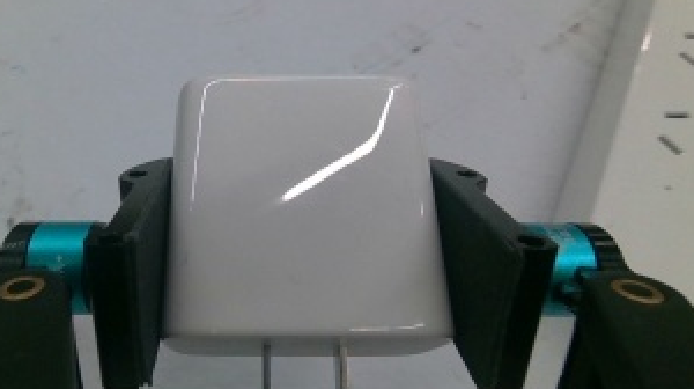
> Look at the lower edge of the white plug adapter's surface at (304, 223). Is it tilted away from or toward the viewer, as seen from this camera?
toward
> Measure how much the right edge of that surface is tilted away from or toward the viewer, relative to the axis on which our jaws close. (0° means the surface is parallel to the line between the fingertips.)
away by 2 degrees
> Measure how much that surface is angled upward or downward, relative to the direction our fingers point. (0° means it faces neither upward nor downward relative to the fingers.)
up by 44 degrees
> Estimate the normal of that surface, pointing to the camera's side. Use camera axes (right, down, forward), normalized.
(0.20, -0.44, -0.87)
